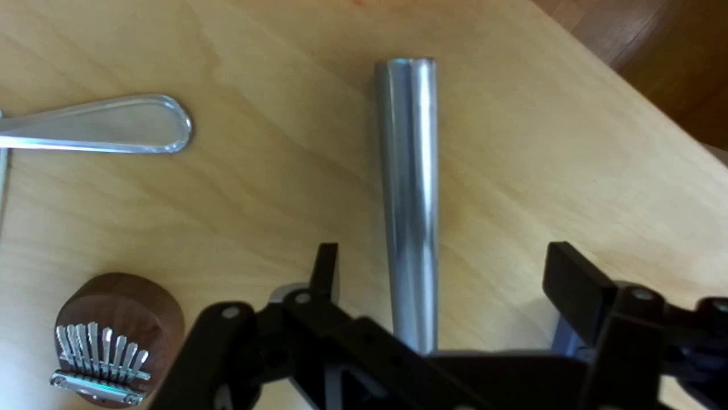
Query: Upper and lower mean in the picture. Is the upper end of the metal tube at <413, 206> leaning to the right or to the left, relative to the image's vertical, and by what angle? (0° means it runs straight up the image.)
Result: 1 degree left
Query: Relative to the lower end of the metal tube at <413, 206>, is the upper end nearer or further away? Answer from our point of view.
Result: nearer
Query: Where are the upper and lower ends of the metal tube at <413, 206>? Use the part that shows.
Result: <410, 58> and <416, 353>
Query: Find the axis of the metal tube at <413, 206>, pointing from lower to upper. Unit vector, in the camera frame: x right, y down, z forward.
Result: (-0.06, -0.94, -0.33)
